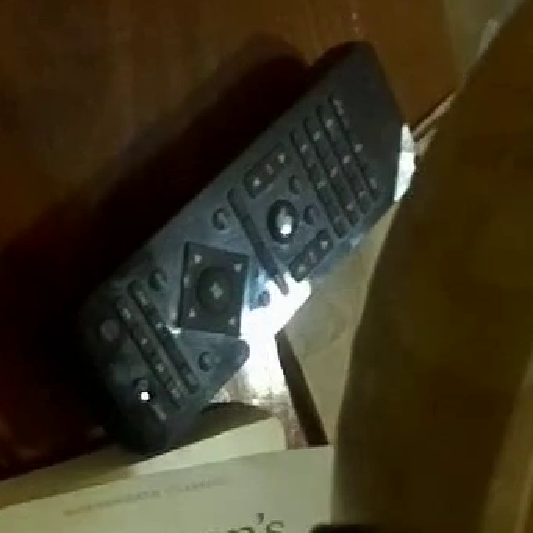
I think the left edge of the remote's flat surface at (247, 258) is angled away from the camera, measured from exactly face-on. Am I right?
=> no
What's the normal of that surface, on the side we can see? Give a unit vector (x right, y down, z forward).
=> x=0.70, y=-0.06, z=-0.72
